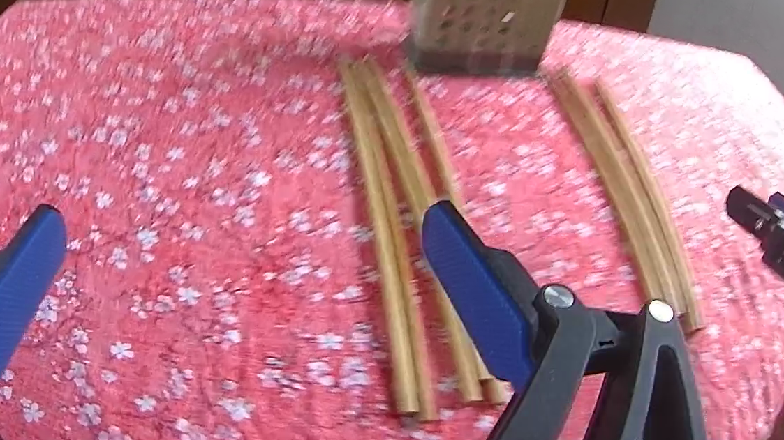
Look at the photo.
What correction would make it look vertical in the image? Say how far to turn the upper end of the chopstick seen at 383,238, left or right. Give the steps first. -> Ends: upper 345,60; lower 407,415
Result: turn it right by 10°
